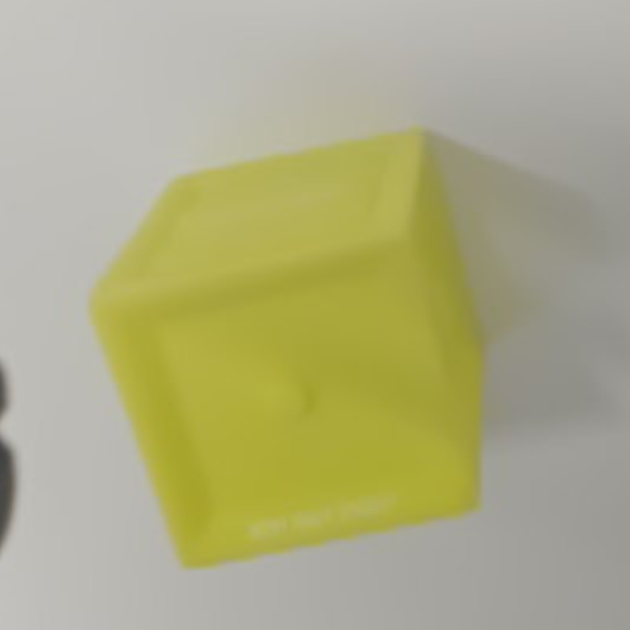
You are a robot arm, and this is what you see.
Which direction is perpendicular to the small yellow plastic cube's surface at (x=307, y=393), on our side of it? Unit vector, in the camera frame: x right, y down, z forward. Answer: (-0.16, 0.44, -0.88)
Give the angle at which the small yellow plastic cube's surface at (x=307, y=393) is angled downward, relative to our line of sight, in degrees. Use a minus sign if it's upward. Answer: 30
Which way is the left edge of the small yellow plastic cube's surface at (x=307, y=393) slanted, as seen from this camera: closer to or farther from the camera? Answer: Farther.
